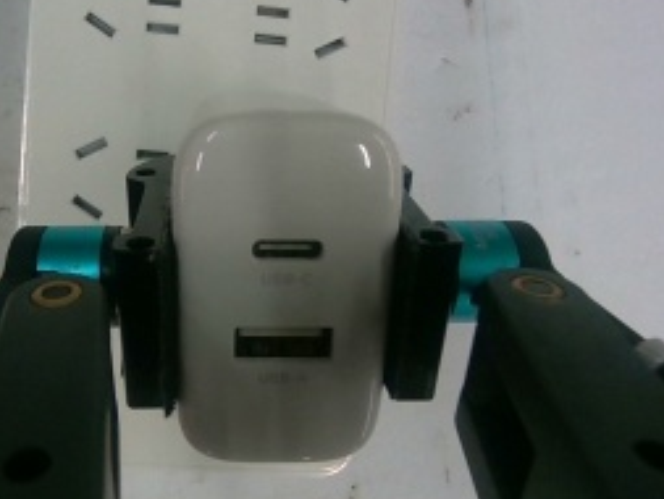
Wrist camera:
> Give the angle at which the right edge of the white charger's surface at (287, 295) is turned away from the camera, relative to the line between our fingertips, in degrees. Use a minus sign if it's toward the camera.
-1
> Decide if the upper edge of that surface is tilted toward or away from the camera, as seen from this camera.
Toward.
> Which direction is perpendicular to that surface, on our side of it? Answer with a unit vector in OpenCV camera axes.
[0.18, 0.23, -0.96]
